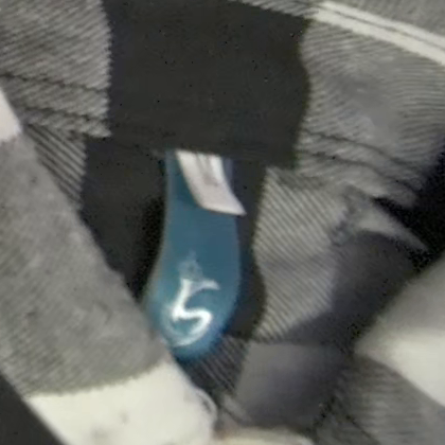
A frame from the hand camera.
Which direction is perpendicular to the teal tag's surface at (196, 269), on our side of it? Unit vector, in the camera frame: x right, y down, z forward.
x=0.65, y=0.16, z=-0.74

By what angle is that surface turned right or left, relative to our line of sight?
40° right.

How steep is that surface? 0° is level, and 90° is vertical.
5°.

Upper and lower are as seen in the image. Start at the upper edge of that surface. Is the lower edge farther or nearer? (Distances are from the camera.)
Farther.

